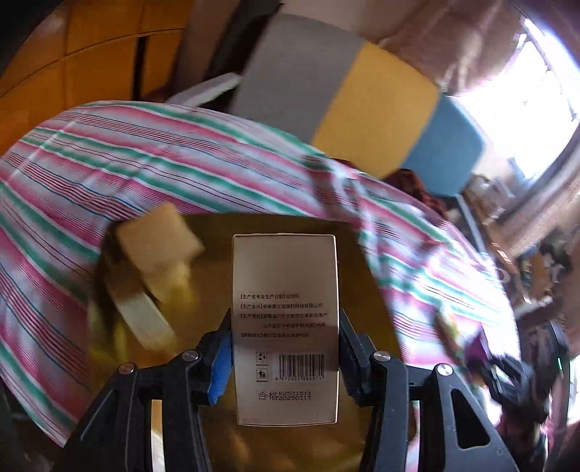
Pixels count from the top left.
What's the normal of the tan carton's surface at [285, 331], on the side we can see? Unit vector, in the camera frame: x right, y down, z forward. [0.06, -0.46, -0.88]
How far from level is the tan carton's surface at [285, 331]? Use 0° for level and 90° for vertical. 20 degrees
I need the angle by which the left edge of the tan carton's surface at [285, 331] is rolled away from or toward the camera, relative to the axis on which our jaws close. Toward the camera by 1 degree
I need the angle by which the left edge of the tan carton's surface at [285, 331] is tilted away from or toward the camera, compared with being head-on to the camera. Toward the camera by 2 degrees
